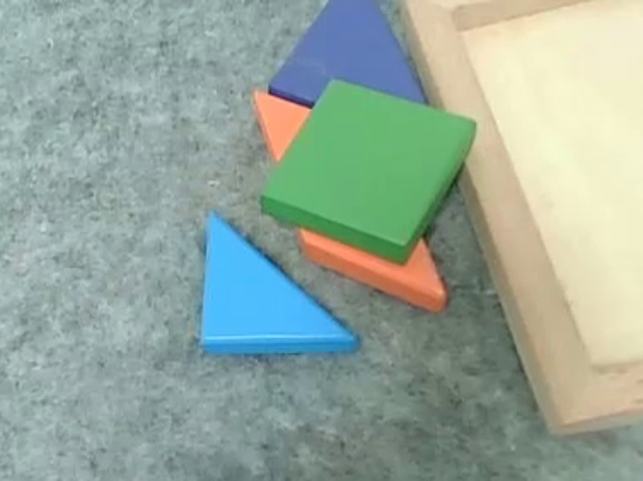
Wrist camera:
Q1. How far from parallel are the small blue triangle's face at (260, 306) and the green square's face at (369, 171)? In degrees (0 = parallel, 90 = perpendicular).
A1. 6°

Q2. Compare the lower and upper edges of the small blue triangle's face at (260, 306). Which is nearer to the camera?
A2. Lower

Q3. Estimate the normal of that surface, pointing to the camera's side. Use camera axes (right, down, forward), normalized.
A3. (0.04, -0.62, -0.79)

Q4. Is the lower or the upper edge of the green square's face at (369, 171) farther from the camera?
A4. Upper

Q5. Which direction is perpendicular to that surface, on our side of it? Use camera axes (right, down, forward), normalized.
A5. (0.02, -0.53, -0.85)

